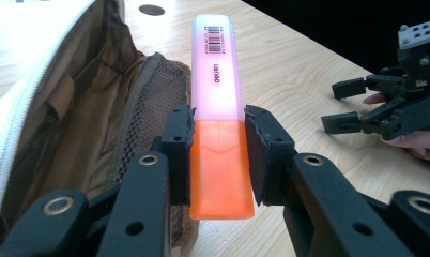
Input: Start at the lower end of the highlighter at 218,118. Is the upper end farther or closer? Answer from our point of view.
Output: Farther.
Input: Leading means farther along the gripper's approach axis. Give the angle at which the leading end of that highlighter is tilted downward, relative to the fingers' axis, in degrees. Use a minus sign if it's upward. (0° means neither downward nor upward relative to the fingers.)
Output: -45
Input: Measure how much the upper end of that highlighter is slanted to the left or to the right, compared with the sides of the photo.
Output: 4° to the left.
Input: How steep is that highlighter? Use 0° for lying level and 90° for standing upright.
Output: 14°.
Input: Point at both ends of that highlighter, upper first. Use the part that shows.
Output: 211,14 and 225,219
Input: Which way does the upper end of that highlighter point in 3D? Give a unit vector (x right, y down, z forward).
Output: (-0.05, -0.88, 0.47)
